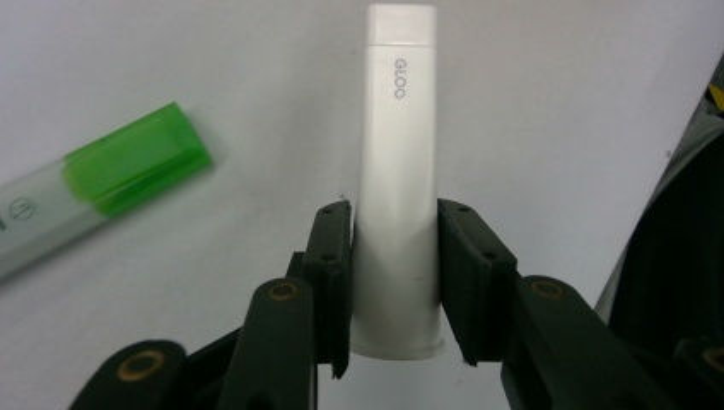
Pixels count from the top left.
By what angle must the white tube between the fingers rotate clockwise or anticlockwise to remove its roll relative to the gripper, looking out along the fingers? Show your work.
Ends: upper column 395, row 4; lower column 398, row 359
Axis, lower to upper (right, down, forward): [0.00, -1.00, 0.07]
Fingers: [0.00, -0.30, 0.95]
Result: 0 degrees.
